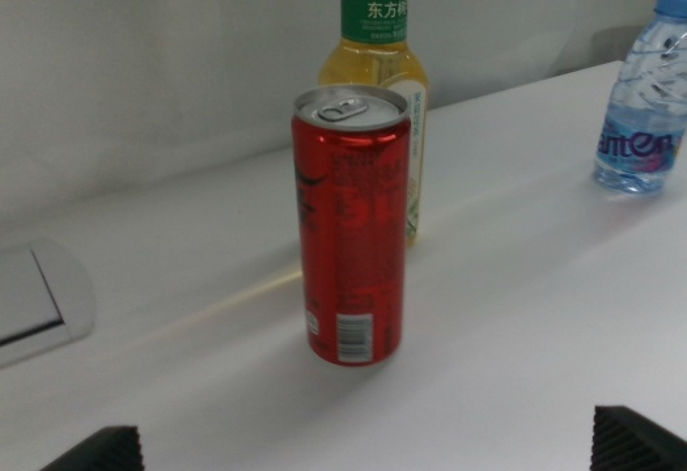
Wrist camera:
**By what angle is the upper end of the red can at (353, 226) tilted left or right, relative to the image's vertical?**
0°.

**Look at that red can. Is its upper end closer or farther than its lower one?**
Closer.

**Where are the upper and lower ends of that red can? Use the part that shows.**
(353, 85) and (353, 365)

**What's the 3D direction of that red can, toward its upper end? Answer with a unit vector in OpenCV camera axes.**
x=-0.01, y=-0.81, z=-0.59

